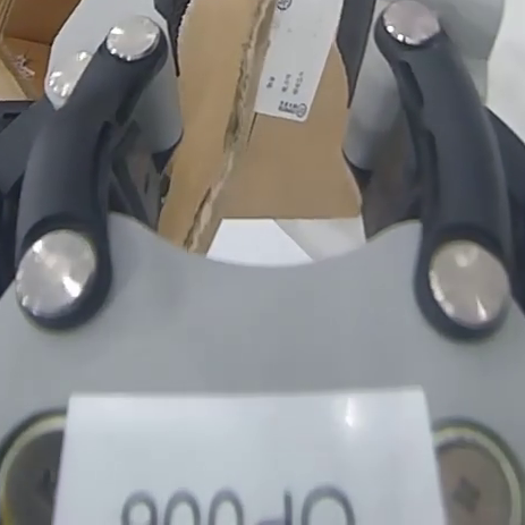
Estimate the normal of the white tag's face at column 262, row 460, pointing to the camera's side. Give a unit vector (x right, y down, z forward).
x=0.03, y=-0.34, z=-0.94
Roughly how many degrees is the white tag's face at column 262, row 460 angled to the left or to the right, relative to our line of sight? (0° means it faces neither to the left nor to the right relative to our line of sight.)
2 degrees to the right.
